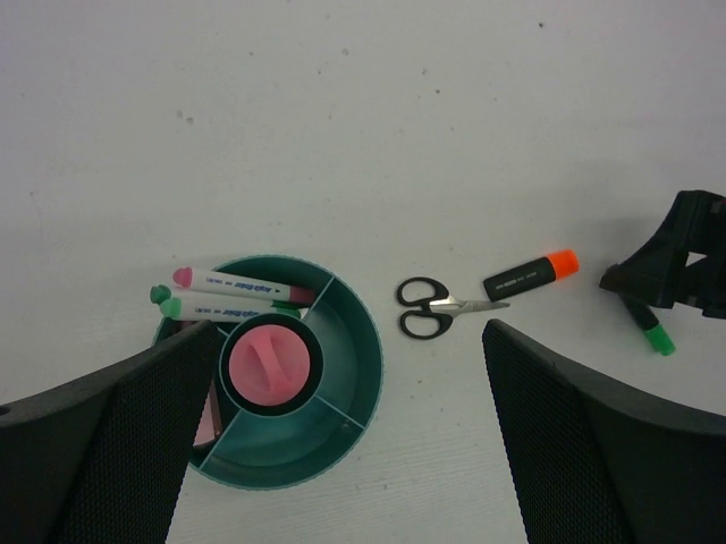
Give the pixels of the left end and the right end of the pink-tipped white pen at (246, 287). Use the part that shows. (172, 277) and (315, 297)
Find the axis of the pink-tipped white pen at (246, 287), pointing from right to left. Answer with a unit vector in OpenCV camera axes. x=-0.57, y=-0.14, z=-0.81
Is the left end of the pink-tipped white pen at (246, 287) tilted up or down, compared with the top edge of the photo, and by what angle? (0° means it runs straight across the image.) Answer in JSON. {"direction": "up", "degrees": 8}
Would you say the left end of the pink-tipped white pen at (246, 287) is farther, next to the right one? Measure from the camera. No
